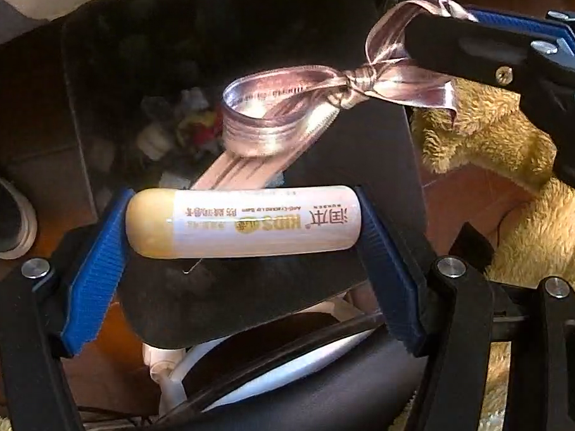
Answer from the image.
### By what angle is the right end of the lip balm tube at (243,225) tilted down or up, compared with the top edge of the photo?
up by 2 deg

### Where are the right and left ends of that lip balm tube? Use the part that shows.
(361,218) and (125,224)

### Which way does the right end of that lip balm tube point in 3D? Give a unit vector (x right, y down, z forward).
(0.97, -0.04, 0.22)

